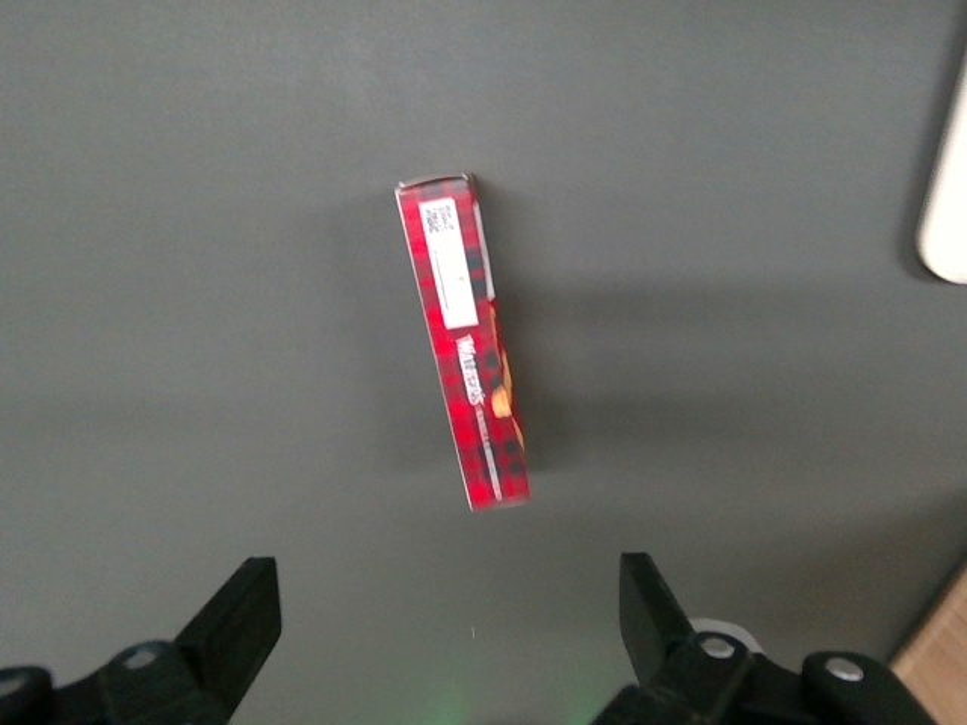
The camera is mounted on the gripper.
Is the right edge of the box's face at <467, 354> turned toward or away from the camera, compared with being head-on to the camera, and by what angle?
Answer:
toward by 1 degree
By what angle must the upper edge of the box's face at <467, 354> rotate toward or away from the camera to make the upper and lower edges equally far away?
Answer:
turn it away from the camera by 14 degrees
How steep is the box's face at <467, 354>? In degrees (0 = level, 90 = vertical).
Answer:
4 degrees
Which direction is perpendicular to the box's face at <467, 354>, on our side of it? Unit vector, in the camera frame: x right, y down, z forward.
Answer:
(0.01, 0.25, -0.97)
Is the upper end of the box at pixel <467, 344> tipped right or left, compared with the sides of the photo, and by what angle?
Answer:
left by 12 degrees
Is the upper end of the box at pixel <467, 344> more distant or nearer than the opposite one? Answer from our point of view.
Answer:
nearer
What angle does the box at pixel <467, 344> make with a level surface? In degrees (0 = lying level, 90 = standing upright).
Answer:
4 degrees
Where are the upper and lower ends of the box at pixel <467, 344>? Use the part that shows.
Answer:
<433, 176> and <501, 507>
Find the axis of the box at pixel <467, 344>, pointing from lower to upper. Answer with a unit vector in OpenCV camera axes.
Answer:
(-0.19, -0.95, -0.24)
